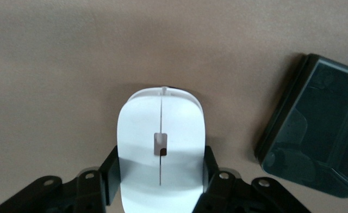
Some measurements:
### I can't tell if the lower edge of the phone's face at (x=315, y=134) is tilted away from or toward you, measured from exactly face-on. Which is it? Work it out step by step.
Normal (right, down, forward): [-0.06, 0.34, -0.94]
Result: away

